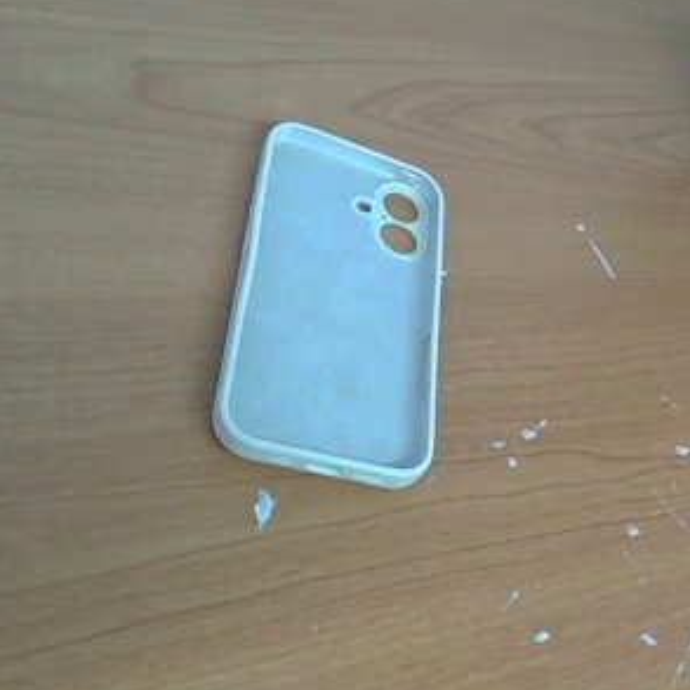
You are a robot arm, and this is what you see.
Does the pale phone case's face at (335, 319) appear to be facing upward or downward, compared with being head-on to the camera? Up
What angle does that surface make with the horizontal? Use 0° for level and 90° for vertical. 0°
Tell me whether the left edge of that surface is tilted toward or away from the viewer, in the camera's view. Toward
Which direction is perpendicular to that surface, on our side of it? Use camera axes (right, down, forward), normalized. [0.33, -0.51, -0.79]
